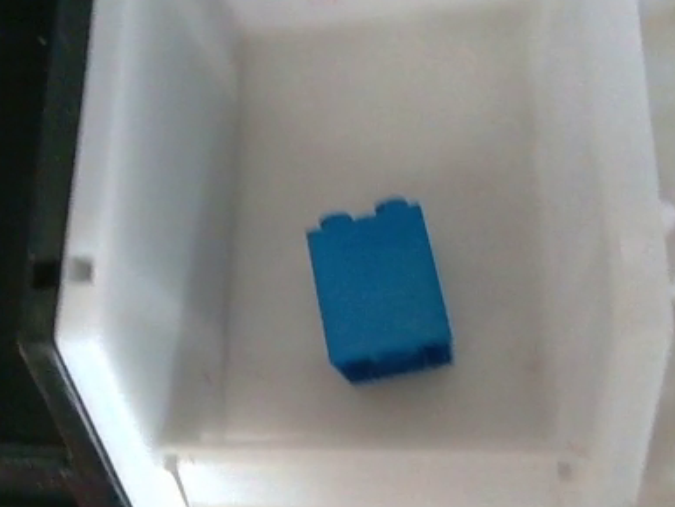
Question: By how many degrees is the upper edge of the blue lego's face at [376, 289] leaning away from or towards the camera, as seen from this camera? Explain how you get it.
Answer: Normal (right, down, forward): (-0.19, -0.36, -0.91)
Result: away by 18°

